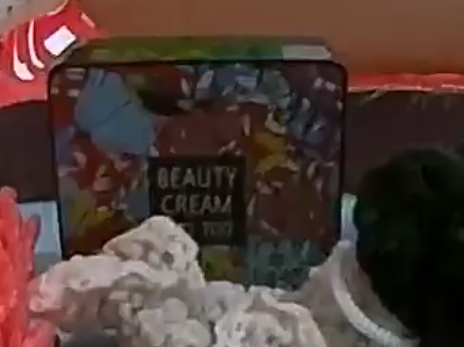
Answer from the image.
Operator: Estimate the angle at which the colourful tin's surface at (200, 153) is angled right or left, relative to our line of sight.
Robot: left by 3°
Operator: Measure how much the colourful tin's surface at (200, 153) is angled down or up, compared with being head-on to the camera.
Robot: down by 15°
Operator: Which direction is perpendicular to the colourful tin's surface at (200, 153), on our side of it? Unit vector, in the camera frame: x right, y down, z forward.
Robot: (-0.01, 0.28, -0.96)
